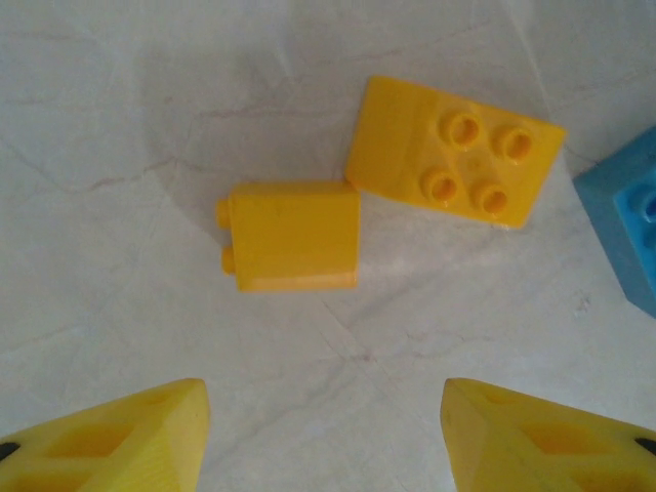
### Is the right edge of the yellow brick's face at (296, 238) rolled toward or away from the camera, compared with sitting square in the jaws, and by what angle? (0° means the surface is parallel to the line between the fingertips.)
5 degrees away

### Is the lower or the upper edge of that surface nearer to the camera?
upper

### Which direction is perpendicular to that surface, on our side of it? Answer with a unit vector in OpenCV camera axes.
(0.10, 0.41, -0.91)

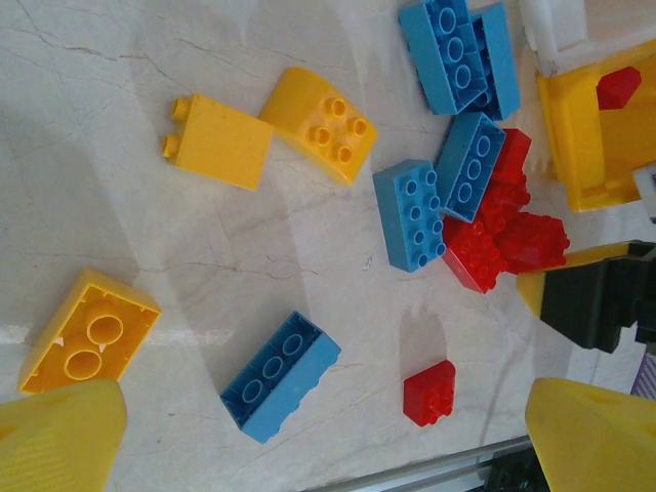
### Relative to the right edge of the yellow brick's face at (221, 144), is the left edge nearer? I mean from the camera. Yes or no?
yes

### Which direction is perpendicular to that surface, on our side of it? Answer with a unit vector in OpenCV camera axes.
(0.55, 0.24, -0.80)

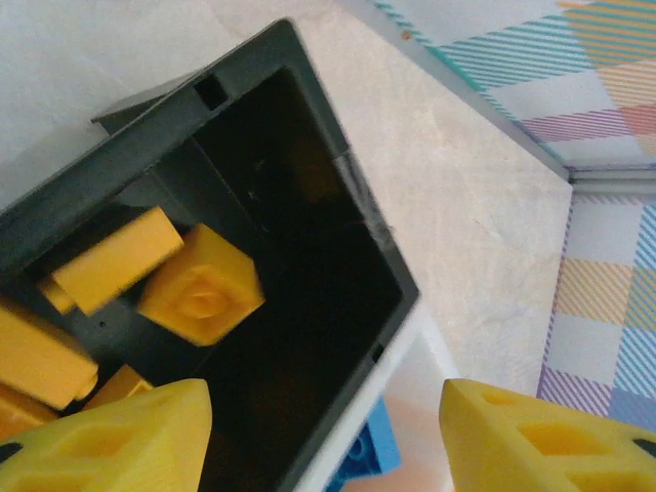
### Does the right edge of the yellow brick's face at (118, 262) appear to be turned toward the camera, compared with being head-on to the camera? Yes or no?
no

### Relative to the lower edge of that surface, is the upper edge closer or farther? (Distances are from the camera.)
closer

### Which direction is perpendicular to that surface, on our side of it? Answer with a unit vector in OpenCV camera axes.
(0.71, 0.14, -0.69)

